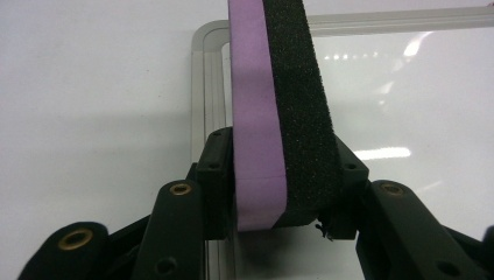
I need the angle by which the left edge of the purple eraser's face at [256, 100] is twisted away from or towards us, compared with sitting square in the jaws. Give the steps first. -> Normal (right, down, forward): [-0.04, -0.44, -0.90]
Line between the fingertips: [1.00, 0.00, 0.00]
Result: 2 deg away from us
